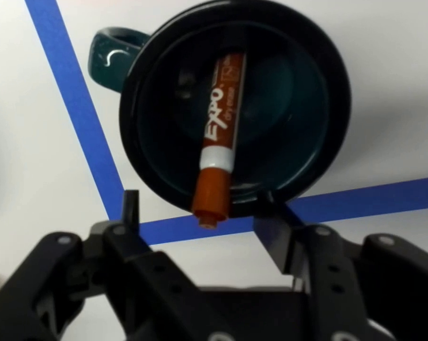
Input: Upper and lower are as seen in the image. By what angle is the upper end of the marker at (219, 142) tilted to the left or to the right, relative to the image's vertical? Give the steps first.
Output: Ends: upper (232, 51); lower (208, 228)
Result: 8° to the right
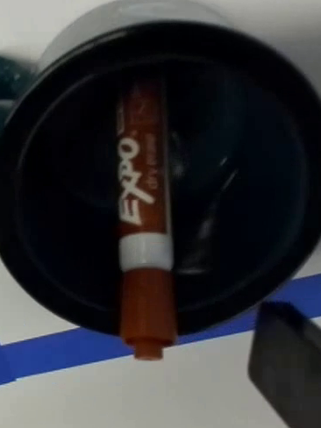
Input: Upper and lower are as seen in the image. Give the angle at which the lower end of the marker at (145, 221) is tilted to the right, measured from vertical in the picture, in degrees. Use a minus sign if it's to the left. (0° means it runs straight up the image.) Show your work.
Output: Ends: lower (148, 360); upper (142, 80)
Result: 1
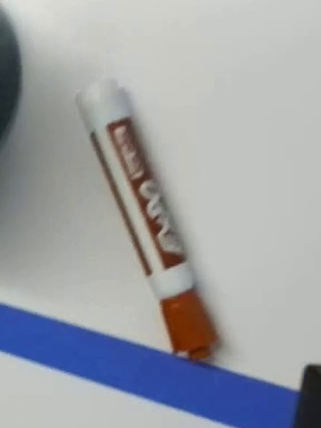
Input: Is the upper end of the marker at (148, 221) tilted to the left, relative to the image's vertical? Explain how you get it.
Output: Ends: upper (92, 84); lower (204, 359)
Result: Yes
